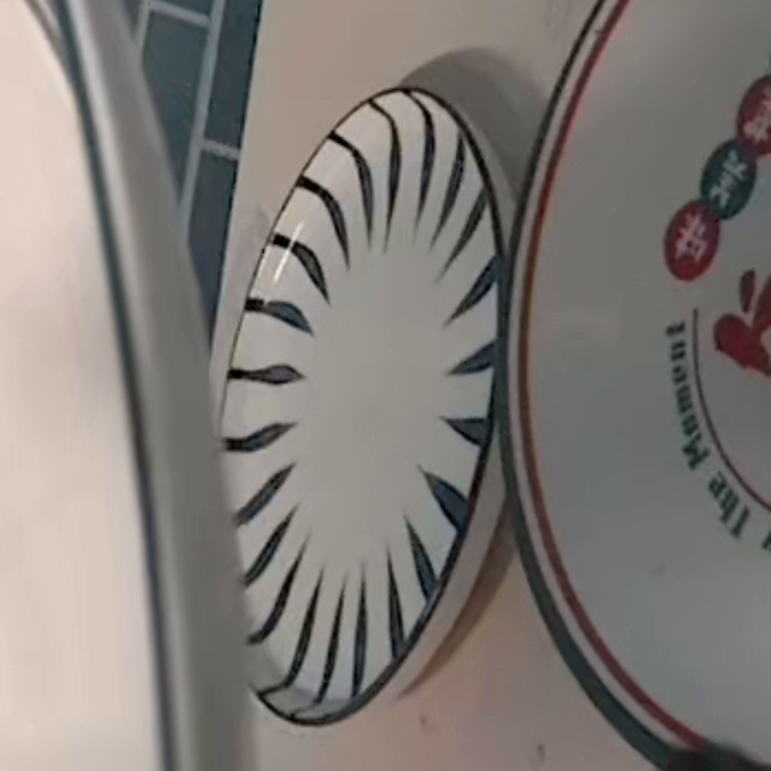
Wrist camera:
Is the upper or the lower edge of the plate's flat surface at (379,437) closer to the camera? The lower edge
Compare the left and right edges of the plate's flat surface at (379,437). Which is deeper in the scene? The left edge
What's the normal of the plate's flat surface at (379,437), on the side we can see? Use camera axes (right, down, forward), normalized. [-0.87, -0.21, -0.44]
